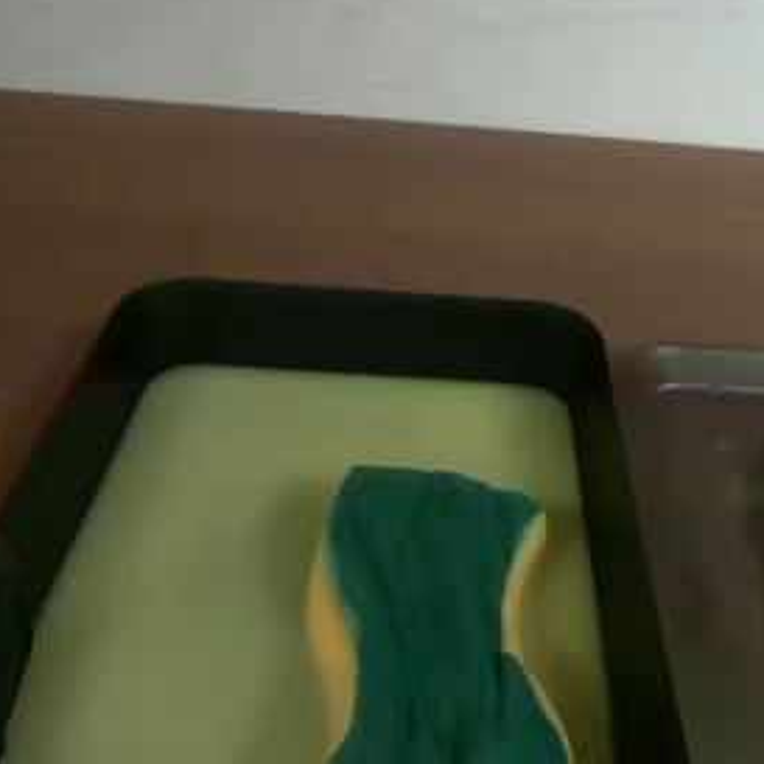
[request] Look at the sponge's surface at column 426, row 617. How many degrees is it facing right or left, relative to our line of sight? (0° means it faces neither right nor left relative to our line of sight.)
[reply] 4 deg right
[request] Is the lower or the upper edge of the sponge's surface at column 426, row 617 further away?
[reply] upper
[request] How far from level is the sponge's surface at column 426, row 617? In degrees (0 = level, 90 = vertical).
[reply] 1 deg
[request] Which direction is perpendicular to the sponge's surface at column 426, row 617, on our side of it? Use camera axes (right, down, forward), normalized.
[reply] (0.03, -0.77, -0.64)
